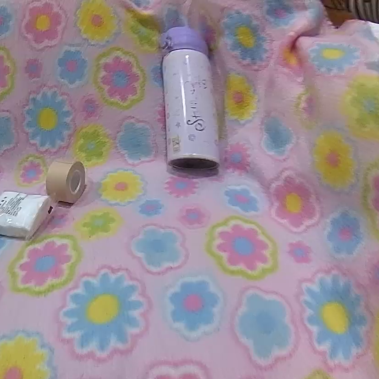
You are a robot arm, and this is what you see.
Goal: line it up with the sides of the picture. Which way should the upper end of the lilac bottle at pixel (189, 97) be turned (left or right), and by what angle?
Turn it right by 3 deg
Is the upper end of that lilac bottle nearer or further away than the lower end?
Further away
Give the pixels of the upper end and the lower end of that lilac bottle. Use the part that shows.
(183, 26) and (191, 170)
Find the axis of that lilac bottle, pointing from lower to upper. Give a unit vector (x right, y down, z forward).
(0.04, -0.98, 0.18)
